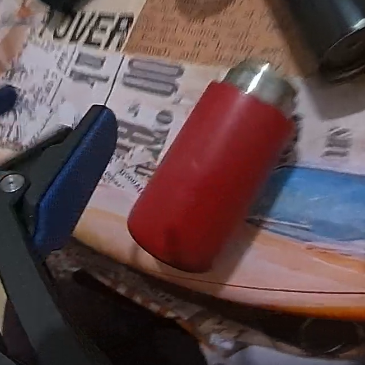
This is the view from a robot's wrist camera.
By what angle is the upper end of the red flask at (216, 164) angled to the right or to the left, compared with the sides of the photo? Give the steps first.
Ends: upper (270, 64); lower (159, 261)
Result: Right by 29°.
